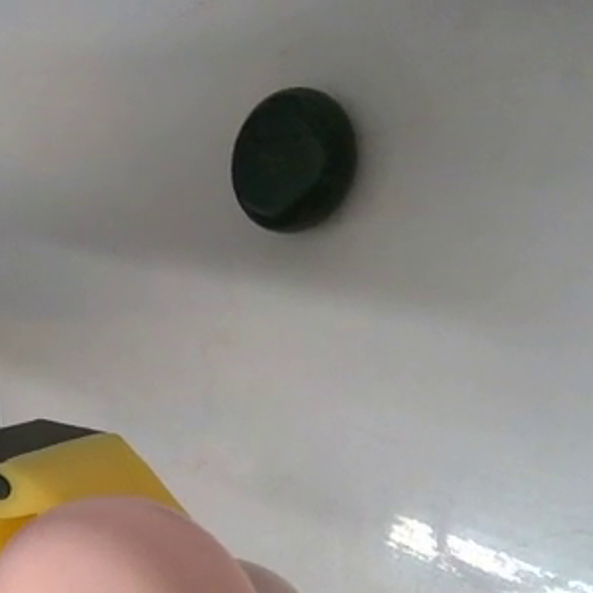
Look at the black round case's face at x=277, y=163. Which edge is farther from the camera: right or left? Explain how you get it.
Normal (right, down, forward): [-0.58, 0.01, -0.81]
Result: left
